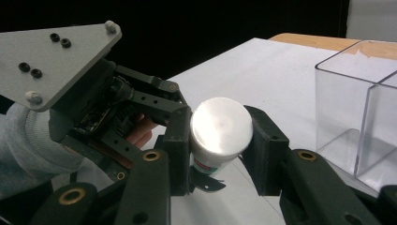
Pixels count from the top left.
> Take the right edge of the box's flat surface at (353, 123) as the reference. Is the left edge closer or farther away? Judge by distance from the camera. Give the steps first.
Normal (right, down, forward): x=-0.85, y=0.49, z=-0.19
Result: farther away
